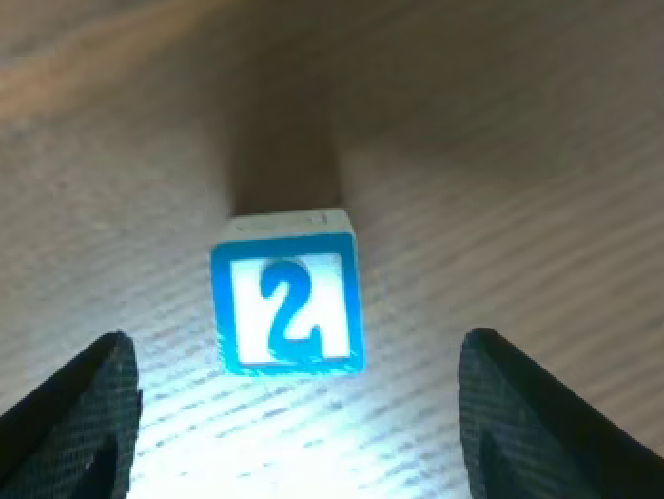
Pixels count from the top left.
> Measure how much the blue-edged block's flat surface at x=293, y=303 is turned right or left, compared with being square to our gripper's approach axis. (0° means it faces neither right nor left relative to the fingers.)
left by 1 degree
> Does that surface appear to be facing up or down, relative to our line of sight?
down
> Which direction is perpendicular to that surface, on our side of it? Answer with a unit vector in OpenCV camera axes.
[0.04, 0.21, -0.98]
